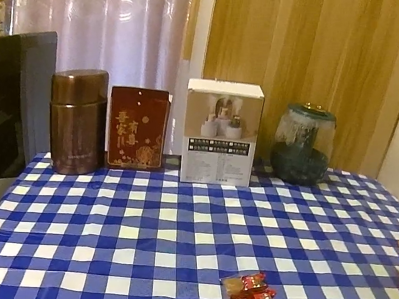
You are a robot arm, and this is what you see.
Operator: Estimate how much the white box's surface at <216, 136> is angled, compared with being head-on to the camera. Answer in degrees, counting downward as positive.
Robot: 17
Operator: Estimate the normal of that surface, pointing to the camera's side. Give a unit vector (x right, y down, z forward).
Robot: x=-0.01, y=0.34, z=-0.94
